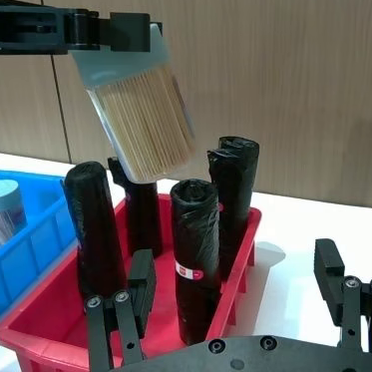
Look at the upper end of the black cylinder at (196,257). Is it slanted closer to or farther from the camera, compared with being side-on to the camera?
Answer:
Closer.
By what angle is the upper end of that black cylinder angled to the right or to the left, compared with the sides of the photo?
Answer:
0 degrees.
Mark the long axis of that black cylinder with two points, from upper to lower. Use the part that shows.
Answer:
(196,180) and (197,344)
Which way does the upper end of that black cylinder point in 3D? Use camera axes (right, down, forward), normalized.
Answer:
[-0.02, -0.88, -0.47]
